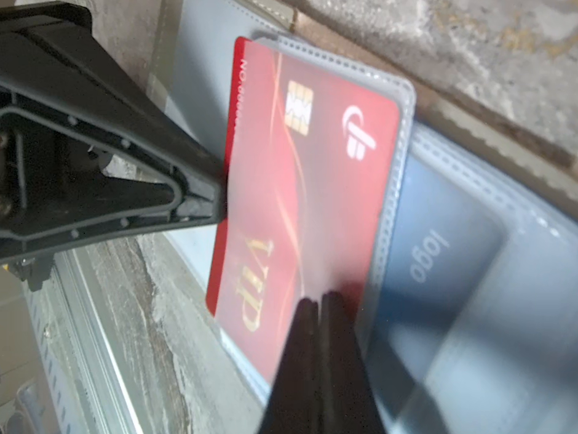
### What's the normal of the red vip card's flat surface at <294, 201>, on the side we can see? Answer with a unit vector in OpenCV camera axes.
[-0.71, 0.28, -0.64]

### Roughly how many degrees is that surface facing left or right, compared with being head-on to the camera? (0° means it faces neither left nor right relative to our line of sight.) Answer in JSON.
{"direction": "left", "degrees": 47}

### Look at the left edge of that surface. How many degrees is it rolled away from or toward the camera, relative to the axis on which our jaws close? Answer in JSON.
{"direction": "away", "degrees": 42}

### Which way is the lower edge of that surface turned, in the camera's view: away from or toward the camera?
away

